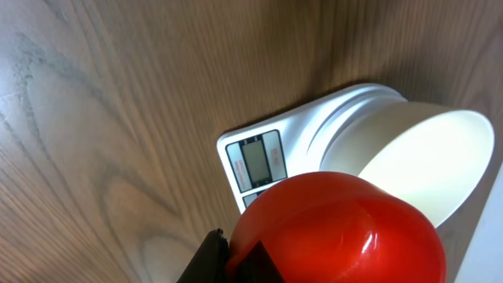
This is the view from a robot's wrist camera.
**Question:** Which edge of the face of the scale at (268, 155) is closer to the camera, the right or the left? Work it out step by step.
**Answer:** Normal (right, down, forward): [0.25, 0.51, -0.82]
Result: left

